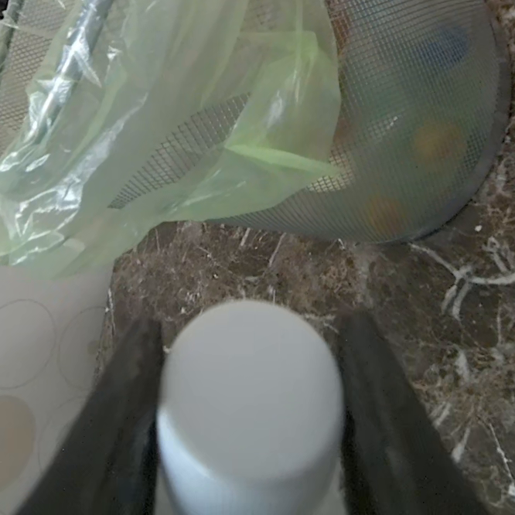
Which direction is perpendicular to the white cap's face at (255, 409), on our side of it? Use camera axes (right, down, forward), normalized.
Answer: x=0.04, y=-0.50, z=-0.87
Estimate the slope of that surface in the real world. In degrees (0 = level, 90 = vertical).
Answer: 57 degrees
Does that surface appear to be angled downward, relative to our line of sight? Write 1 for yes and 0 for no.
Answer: 0
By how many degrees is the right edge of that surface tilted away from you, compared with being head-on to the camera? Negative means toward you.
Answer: 2
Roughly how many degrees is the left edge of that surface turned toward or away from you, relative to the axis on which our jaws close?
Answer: toward by 2 degrees
